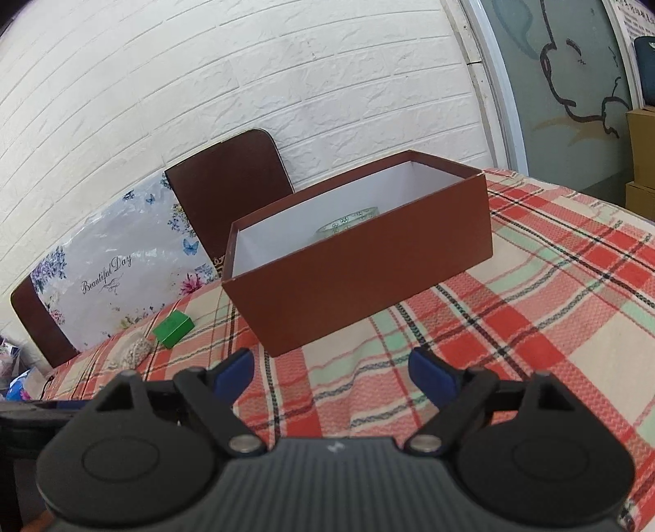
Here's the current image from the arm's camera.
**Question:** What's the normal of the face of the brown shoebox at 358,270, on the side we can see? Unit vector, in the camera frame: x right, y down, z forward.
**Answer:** (0.22, 0.46, -0.86)

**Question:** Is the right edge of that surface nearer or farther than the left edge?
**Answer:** farther

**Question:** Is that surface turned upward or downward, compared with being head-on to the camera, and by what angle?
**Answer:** 30° down

